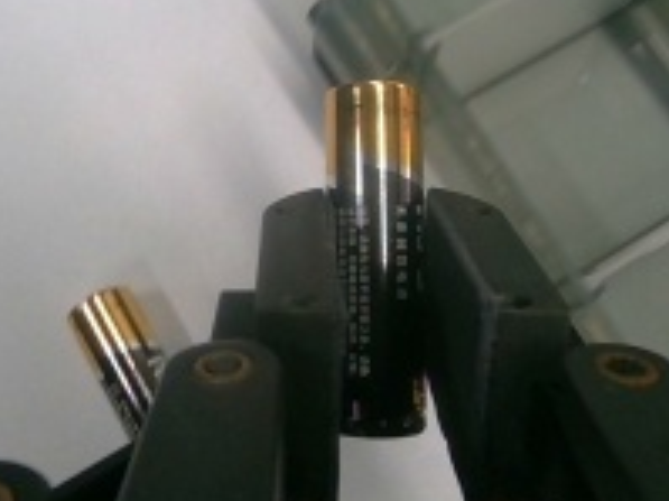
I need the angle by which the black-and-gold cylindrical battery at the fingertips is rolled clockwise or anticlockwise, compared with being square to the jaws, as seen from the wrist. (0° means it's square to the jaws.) 1 degree anticlockwise
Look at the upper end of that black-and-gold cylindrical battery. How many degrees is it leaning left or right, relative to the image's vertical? 1 degree left
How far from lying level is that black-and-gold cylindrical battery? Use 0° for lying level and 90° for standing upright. 8 degrees
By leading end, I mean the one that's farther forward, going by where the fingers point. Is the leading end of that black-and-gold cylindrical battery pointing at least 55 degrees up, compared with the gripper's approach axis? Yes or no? Yes
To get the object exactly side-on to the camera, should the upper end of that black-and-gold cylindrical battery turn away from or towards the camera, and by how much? Turn it 2 degrees towards the camera
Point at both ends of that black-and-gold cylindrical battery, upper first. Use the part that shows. [378, 81] and [383, 435]
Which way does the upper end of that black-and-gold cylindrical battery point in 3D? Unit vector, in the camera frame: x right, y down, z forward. [-0.01, -1.00, 0.04]
